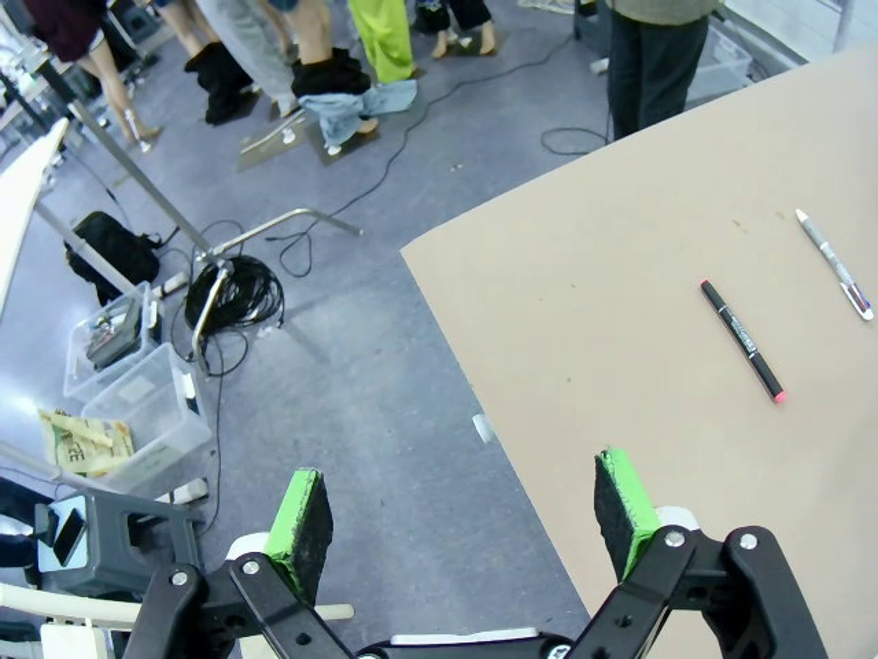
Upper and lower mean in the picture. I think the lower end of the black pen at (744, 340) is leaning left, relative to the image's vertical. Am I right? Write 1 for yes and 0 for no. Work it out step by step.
Ends: lower (782, 401); upper (702, 281)
Result: 0

